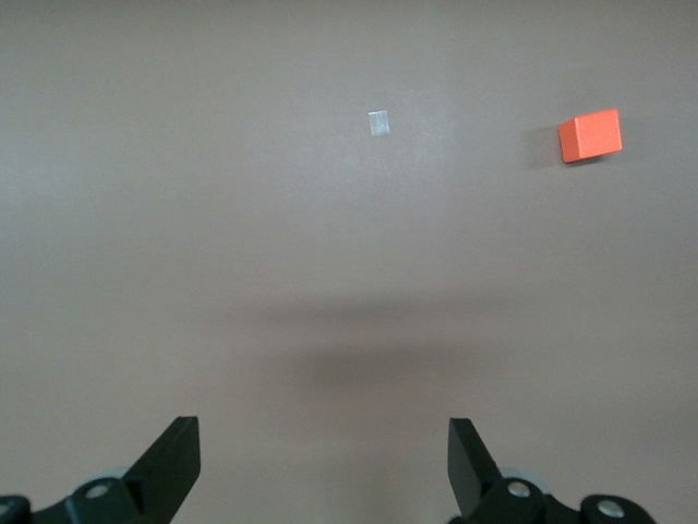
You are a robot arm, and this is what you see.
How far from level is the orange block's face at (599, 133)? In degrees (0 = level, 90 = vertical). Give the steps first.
Normal (right, down, forward): x=-0.07, y=0.12, z=-0.99
Up: x=-0.08, y=0.13, z=-0.99
Result: 1°
